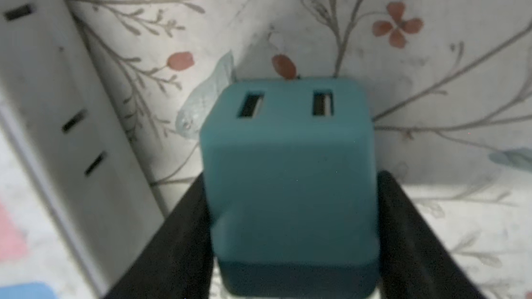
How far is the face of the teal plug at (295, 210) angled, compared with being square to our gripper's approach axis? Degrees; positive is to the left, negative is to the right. 5
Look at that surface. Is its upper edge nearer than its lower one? Yes.
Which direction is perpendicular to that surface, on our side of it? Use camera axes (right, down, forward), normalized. x=-0.15, y=0.52, z=-0.84
